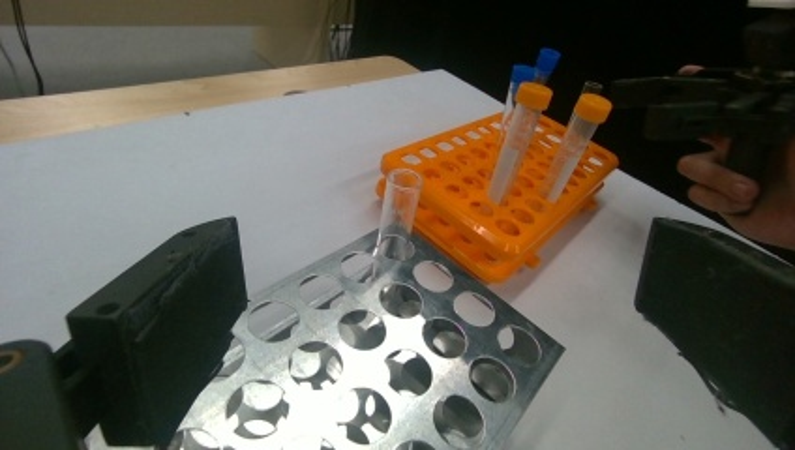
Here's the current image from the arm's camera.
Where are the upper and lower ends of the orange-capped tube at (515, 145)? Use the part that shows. (538, 83) and (494, 202)
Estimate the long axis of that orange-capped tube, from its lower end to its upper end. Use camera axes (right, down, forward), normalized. [0.18, -0.81, -0.57]
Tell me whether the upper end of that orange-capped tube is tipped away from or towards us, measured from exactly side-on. Towards
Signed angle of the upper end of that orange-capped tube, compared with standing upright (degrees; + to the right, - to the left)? -6
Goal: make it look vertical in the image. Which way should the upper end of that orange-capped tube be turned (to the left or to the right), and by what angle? Turn it 20 degrees left
